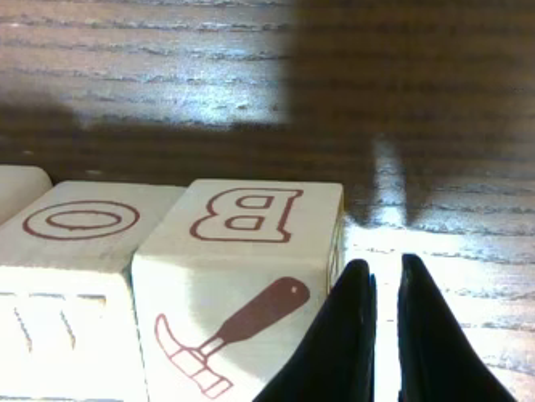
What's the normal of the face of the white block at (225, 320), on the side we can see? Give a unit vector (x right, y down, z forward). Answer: x=-0.19, y=0.42, z=-0.89
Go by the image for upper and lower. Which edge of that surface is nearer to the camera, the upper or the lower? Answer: Upper
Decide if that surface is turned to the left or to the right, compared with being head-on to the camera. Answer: Left
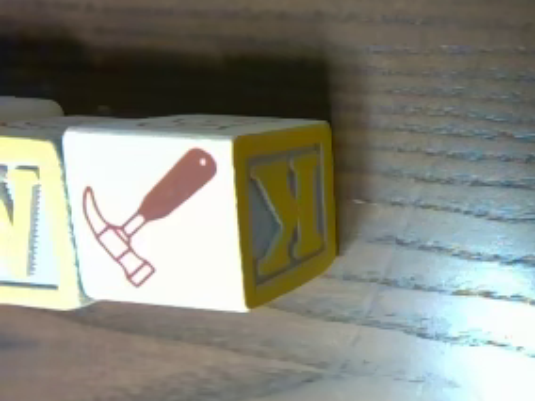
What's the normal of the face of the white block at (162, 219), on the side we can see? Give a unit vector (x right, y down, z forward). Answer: x=-0.53, y=0.17, z=-0.83
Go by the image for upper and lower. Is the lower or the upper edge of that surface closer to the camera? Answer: Upper
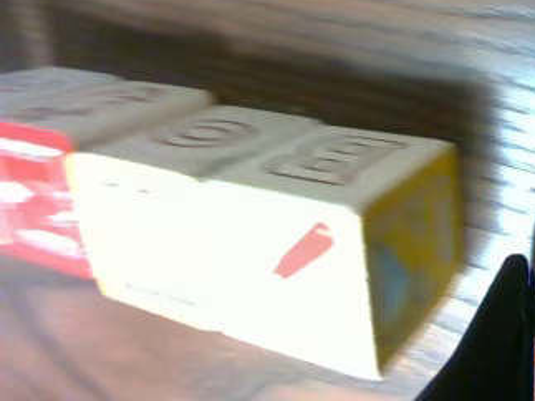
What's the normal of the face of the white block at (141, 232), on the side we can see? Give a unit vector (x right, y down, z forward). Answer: x=-0.68, y=0.38, z=-0.62
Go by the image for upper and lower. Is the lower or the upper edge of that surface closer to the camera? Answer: Upper
